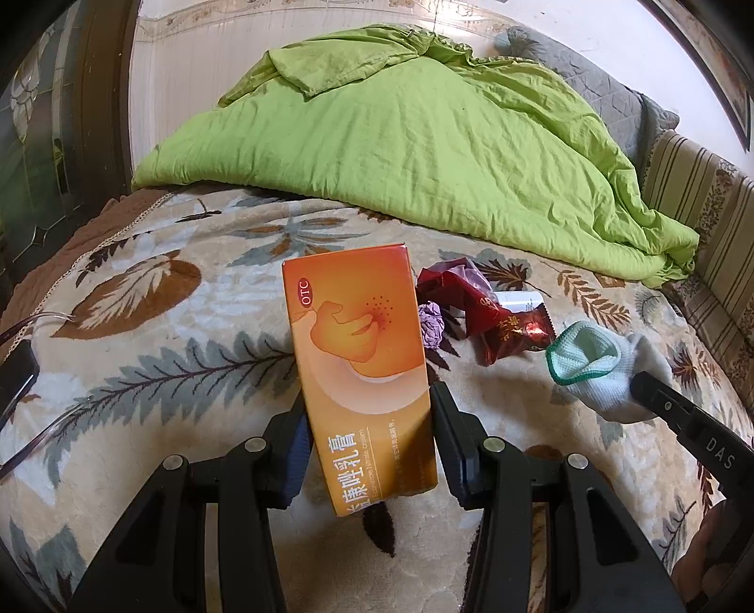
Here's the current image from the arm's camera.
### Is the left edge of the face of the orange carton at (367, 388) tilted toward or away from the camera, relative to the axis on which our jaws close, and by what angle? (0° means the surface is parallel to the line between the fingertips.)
11° toward the camera

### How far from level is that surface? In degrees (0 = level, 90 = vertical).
43°

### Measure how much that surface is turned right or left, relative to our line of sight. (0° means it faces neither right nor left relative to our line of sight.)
11° right

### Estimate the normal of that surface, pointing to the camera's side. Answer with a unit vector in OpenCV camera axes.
[0.22, -0.11, -0.97]

